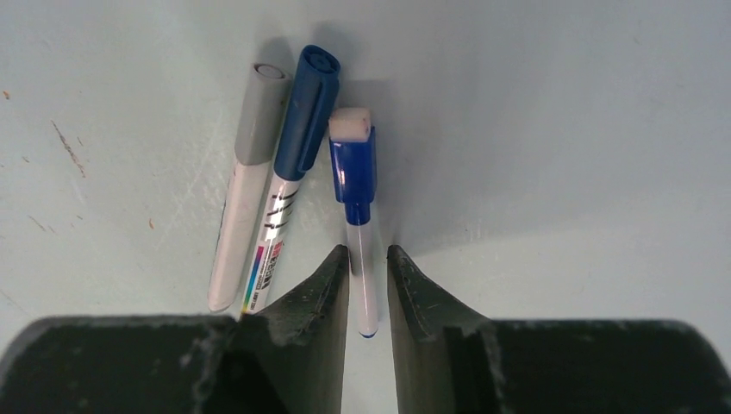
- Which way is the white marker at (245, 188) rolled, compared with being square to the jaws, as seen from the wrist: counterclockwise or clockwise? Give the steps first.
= Ends: upper (275, 66); lower (217, 311)
Axis, lower to upper (right, down, forward): [0.37, -0.73, -0.58]
Fingers: [0.00, -0.77, 0.64]
Result: Clockwise
